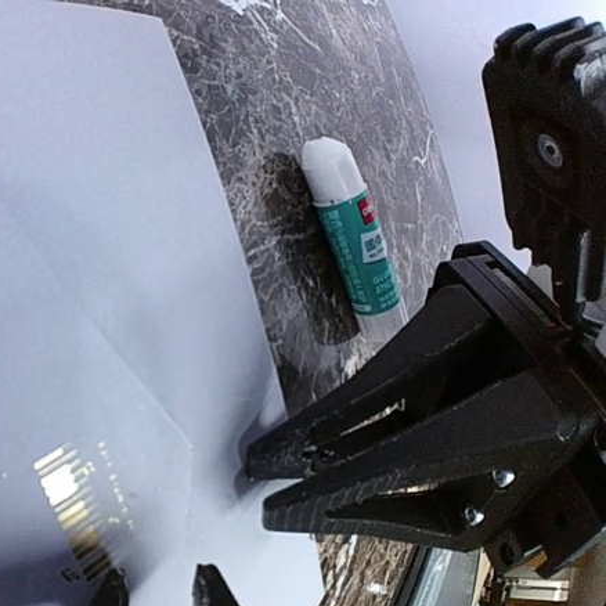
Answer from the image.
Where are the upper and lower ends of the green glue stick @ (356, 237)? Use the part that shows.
(319, 137) and (387, 340)

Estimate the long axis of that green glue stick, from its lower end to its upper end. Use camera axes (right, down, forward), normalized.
[-0.32, -0.86, -0.41]

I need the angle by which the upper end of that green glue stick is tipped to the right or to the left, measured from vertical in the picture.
18 deg left.

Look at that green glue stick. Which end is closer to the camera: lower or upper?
Upper.

